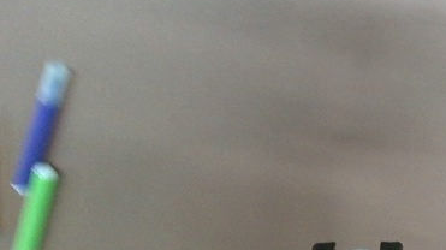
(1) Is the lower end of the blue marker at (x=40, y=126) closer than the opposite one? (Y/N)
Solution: N
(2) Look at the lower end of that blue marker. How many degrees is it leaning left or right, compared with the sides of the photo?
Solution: Left by 19°.
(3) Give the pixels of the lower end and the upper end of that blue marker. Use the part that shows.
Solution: (x=17, y=193) and (x=62, y=62)
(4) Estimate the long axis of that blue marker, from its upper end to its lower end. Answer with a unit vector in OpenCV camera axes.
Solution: (-0.34, 0.87, 0.36)
